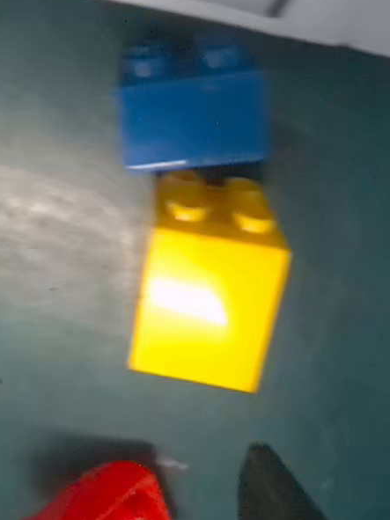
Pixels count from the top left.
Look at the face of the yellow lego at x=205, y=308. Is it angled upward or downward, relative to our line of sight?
down
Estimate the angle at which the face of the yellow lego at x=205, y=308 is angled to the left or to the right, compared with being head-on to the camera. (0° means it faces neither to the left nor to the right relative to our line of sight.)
8° right
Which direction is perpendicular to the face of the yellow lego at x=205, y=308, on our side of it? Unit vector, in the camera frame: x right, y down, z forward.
(0.10, 0.48, -0.87)
